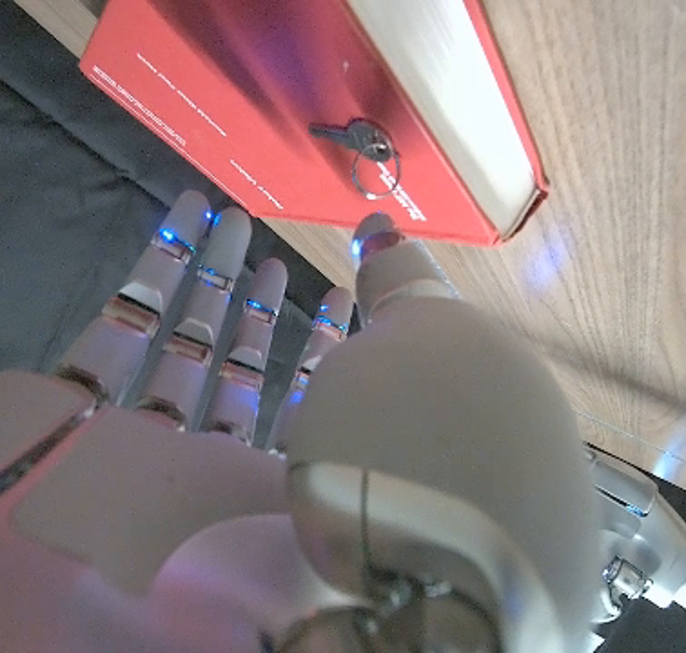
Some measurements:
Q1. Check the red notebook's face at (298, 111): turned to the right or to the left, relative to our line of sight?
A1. left

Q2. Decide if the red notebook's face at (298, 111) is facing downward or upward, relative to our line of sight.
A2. down

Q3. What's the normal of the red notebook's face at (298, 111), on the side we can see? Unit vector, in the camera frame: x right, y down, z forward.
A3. x=-0.49, y=0.86, z=-0.13

